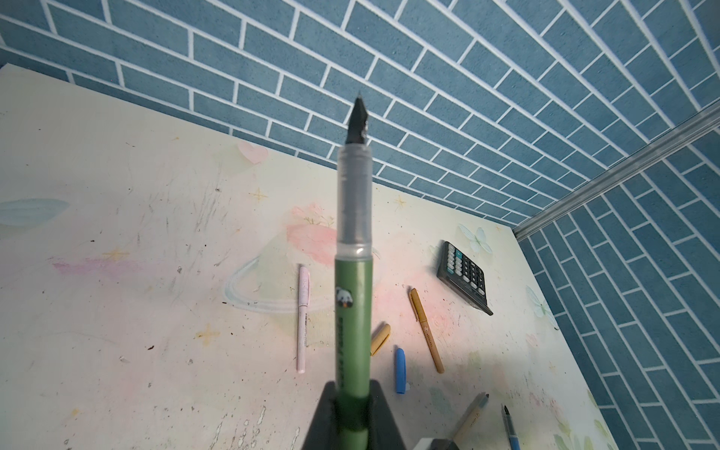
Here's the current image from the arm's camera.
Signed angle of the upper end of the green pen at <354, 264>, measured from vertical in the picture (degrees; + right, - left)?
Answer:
1
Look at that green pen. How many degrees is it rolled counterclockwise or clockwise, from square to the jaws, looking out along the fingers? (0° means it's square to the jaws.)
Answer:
clockwise by 1°
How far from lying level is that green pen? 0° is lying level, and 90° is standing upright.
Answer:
33°
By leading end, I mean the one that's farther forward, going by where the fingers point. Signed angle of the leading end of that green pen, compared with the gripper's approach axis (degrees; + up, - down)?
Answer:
67
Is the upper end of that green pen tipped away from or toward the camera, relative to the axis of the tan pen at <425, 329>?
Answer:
toward
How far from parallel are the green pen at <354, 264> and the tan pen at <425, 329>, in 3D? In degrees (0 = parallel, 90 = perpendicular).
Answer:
32°
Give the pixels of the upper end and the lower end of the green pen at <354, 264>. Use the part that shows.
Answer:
<356, 96> and <352, 449>
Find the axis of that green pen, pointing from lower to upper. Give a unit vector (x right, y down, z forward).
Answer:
[0.01, -1.00, 0.01]
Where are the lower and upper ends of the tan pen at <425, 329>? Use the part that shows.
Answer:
<442, 373> and <411, 289>
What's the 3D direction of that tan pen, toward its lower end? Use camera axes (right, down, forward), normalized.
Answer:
[0.30, 0.85, -0.43]
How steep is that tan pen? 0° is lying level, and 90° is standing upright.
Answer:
2°
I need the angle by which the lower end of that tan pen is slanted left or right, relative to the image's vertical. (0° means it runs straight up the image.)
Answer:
right by 20°
